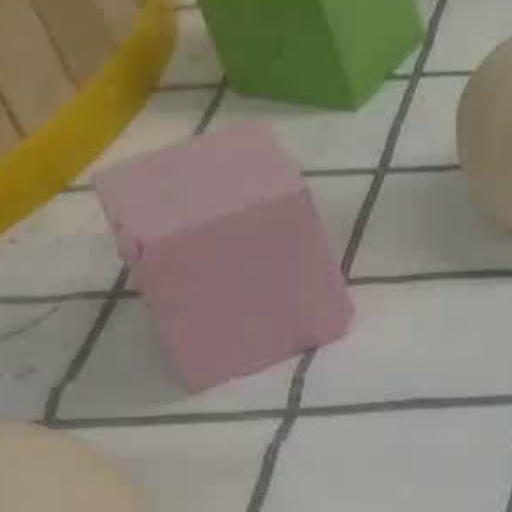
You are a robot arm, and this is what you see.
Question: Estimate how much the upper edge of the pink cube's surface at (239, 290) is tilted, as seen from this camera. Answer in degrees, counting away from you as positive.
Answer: -31

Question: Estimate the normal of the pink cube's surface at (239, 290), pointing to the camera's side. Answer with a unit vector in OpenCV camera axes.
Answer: x=0.25, y=0.49, z=-0.84

